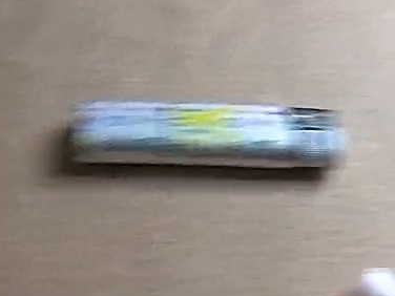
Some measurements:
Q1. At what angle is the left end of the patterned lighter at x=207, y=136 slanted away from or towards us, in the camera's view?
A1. 3° towards us

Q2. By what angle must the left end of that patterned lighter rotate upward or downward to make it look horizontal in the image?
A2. Turn it 3° downward

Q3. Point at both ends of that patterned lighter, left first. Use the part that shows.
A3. x=67, y=131 and x=345, y=146

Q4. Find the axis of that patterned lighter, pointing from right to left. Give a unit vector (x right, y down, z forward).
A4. x=-1.00, y=-0.05, z=-0.04

